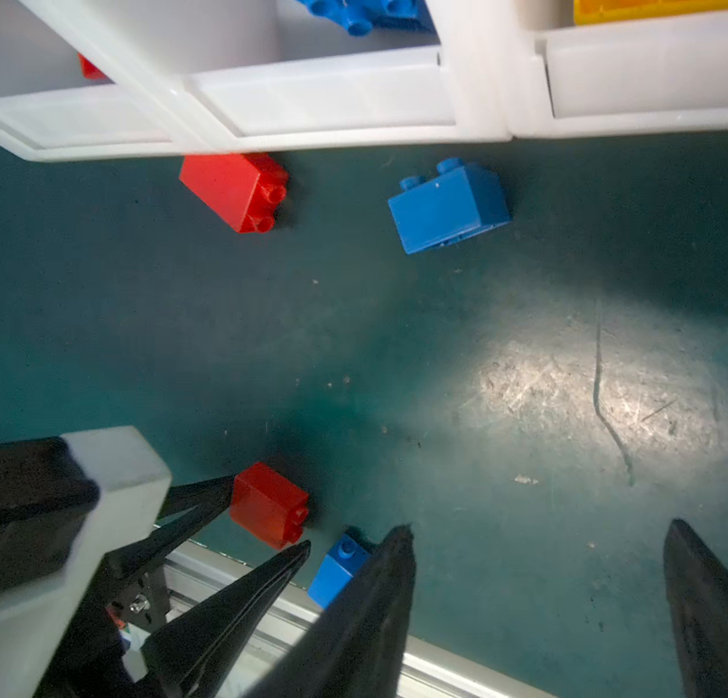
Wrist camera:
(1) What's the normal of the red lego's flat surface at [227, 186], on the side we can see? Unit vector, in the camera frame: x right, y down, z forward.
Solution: (-0.60, 0.29, -0.75)
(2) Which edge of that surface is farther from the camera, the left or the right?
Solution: The left edge.
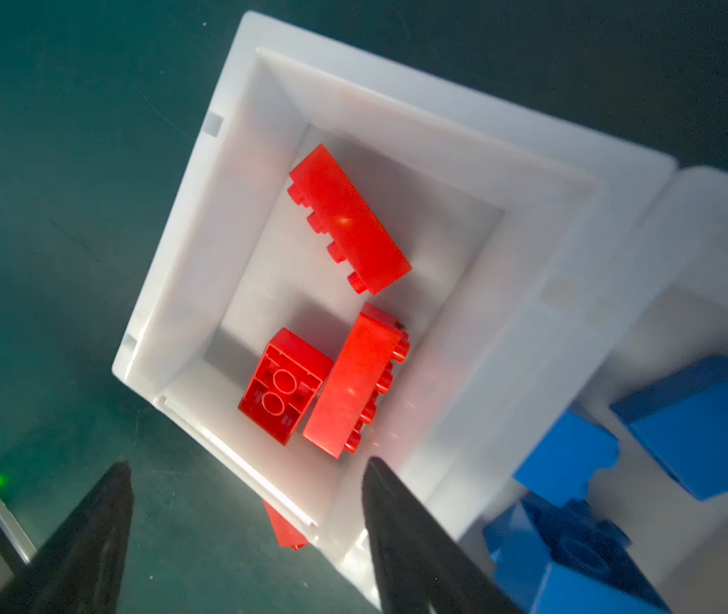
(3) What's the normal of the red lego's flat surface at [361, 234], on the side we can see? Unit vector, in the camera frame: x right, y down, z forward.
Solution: (-0.03, 0.15, -0.99)
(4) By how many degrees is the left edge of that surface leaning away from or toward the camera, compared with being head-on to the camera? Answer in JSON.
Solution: {"direction": "away", "degrees": 2}
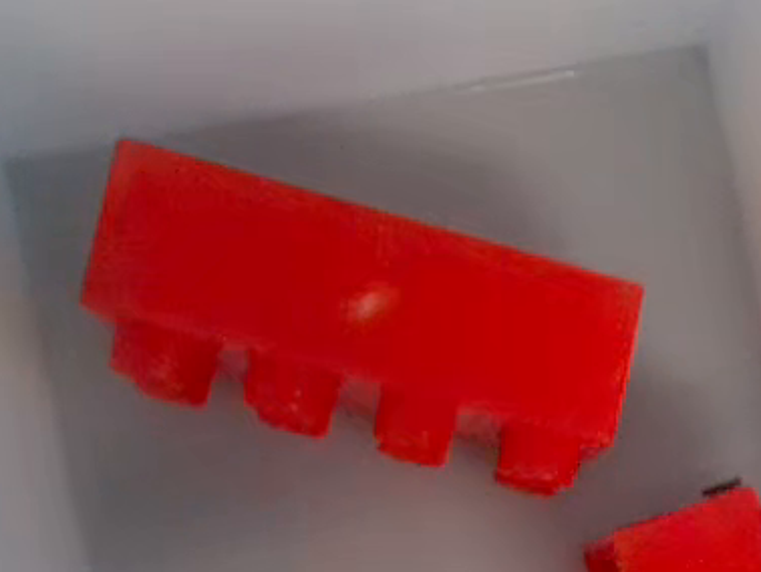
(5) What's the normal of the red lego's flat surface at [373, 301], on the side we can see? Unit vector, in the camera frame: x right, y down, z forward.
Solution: (-0.06, -0.14, -0.99)
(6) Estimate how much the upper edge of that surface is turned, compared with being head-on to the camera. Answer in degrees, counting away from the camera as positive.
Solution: 8
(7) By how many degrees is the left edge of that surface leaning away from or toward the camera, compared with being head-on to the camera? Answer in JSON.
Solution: {"direction": "away", "degrees": 4}
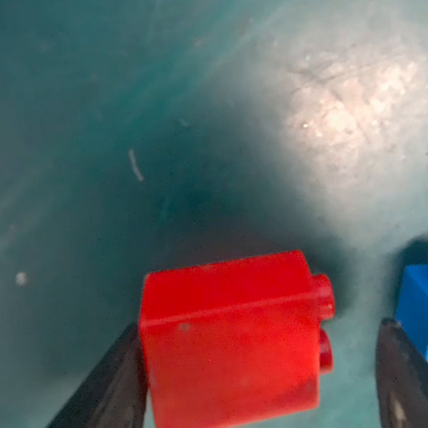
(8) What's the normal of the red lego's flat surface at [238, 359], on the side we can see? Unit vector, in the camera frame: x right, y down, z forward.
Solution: (0.07, 0.48, -0.87)
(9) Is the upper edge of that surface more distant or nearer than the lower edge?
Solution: Nearer.
